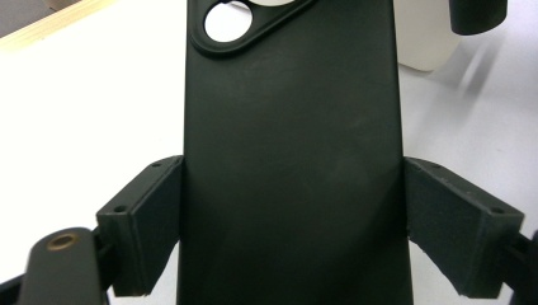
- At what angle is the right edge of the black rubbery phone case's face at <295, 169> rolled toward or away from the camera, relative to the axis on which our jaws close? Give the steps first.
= Normal (right, down, forward): [-0.08, -0.06, -0.99]
Line between the fingertips: [1.00, 0.00, 0.00]
Result: Toward by 5°.
